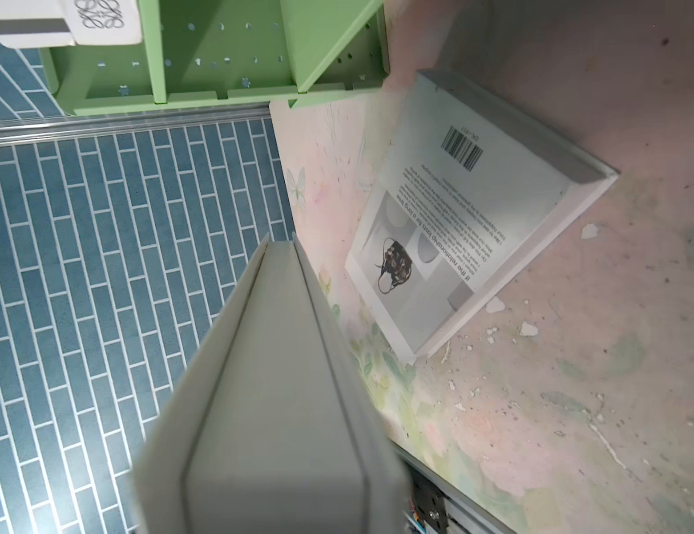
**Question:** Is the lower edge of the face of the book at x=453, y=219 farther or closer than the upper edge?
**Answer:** Farther

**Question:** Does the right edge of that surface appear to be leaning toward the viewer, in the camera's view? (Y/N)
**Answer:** Y

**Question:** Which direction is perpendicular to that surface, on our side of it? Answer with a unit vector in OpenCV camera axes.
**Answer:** (-0.84, 0.21, -0.50)

